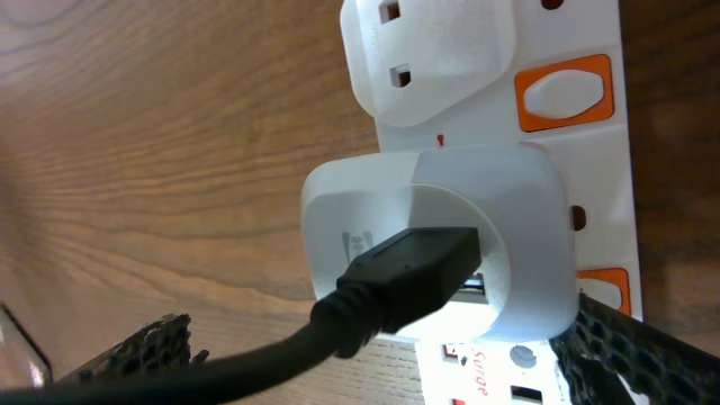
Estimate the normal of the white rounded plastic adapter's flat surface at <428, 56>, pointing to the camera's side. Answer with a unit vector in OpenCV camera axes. x=-0.49, y=0.23, z=-0.84
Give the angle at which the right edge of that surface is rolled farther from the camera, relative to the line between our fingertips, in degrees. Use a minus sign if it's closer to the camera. -29
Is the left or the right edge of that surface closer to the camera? the right edge
